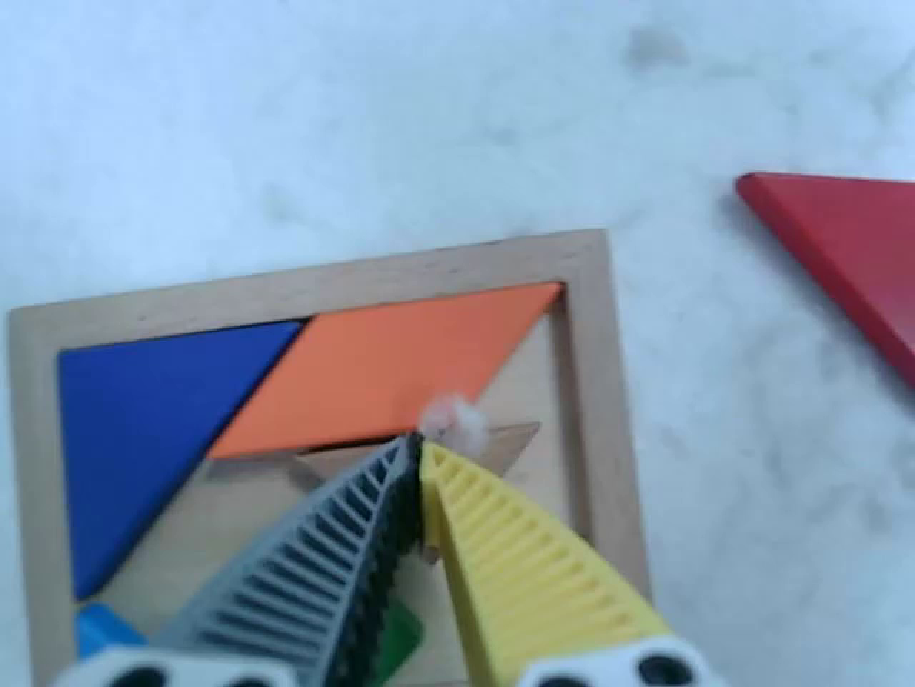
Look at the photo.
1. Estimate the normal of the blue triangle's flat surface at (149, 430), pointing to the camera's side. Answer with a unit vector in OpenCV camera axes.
[-0.02, -0.07, -1.00]
